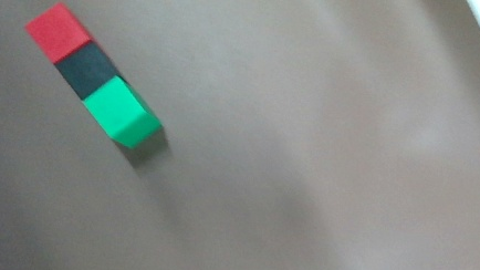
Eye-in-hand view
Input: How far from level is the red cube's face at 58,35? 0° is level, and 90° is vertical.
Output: 4 degrees
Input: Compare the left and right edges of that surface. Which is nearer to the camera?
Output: the right edge
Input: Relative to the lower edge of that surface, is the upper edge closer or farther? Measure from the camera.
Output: farther
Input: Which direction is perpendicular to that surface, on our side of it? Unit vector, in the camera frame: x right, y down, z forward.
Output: (-0.13, -0.25, -0.96)
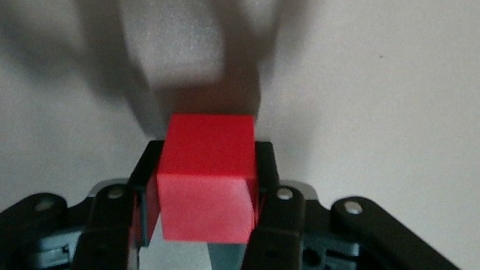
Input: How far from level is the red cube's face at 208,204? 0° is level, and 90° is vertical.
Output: 15 degrees
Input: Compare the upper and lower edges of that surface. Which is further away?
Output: the lower edge
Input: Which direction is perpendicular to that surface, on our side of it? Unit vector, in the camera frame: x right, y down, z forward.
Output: (-0.02, 0.56, -0.83)
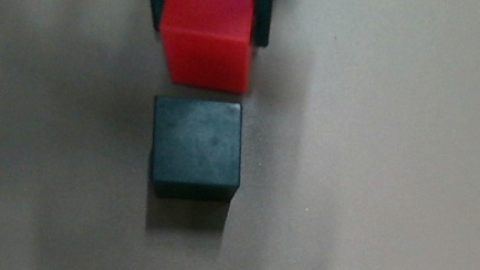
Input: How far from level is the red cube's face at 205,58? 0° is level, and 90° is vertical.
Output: 86 degrees
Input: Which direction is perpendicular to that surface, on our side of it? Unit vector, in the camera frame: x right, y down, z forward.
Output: (-0.07, 0.92, -0.39)
